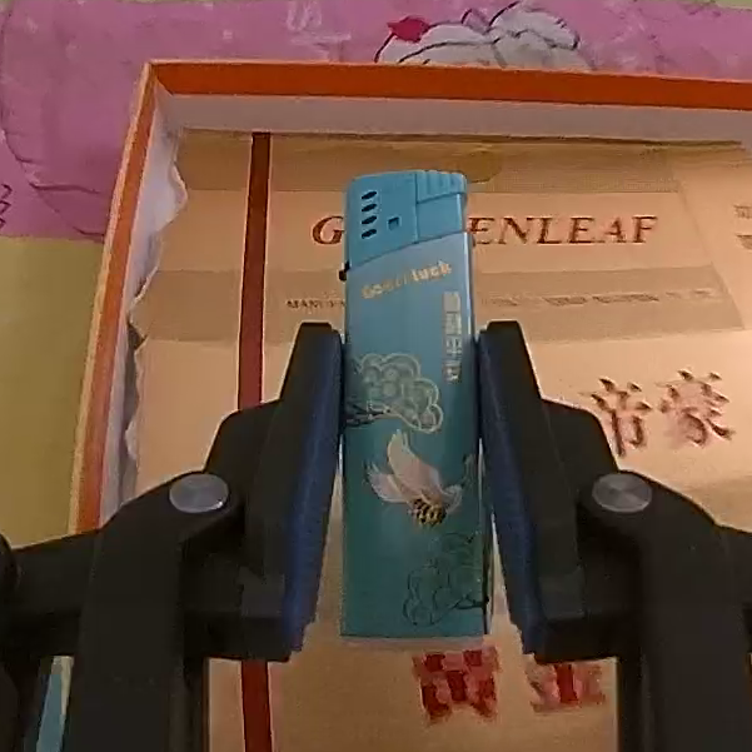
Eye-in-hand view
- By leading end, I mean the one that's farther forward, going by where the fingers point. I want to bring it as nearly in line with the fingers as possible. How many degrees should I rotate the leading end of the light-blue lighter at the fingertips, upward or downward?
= Turn it 39° down
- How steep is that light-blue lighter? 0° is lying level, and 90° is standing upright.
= 7°
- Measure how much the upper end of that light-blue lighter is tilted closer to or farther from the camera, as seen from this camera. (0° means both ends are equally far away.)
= 18° farther
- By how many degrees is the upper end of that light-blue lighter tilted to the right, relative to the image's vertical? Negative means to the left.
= -1
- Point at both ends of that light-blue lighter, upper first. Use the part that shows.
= column 409, row 170 and column 419, row 640
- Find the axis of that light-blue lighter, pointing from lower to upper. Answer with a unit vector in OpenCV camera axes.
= x=0.00, y=-0.95, z=0.31
